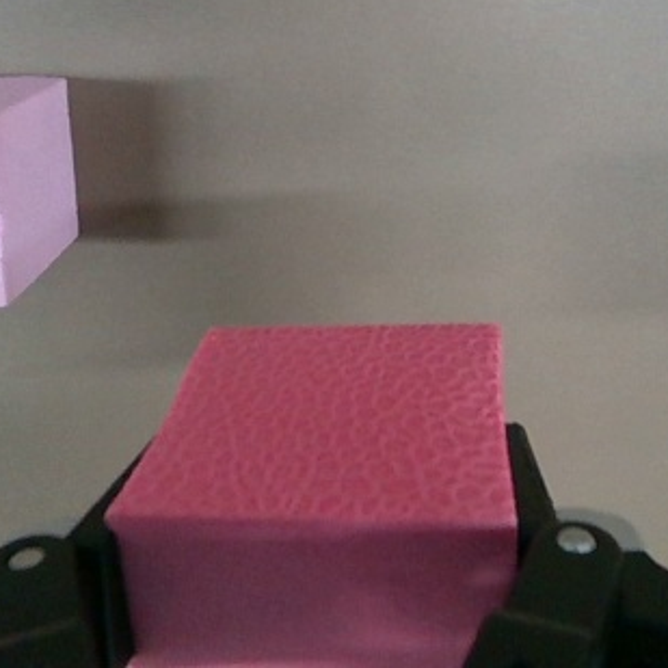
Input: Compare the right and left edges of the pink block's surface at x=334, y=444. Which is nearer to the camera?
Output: the right edge
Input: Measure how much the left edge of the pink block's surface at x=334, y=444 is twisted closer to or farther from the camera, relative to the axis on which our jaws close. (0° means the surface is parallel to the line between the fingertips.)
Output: 3 degrees farther from the camera
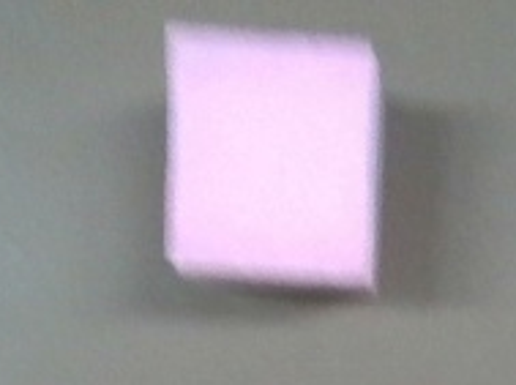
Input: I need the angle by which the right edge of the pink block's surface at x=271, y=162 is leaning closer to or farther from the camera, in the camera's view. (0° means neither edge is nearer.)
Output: 7 degrees closer to the camera
